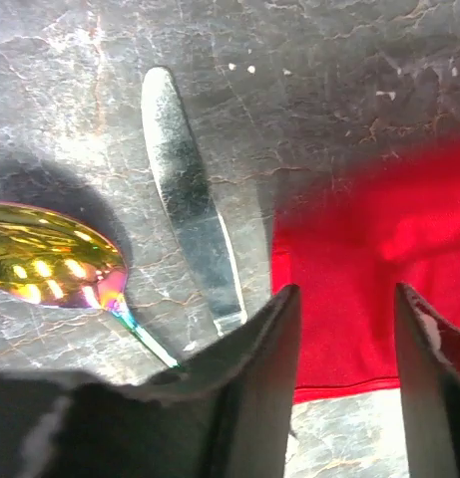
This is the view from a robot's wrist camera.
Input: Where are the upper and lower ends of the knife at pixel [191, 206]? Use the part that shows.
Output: [144, 69] and [234, 330]
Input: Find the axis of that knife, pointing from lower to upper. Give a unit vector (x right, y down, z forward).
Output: (-0.26, -0.86, -0.44)
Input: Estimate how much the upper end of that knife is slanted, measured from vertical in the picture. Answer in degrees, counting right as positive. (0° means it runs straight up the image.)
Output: -19
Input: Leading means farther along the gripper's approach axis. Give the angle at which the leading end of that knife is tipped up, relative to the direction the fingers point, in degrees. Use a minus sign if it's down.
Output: 69
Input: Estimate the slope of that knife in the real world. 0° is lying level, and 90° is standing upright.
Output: 0°
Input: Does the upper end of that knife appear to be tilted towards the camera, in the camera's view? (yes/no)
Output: Yes
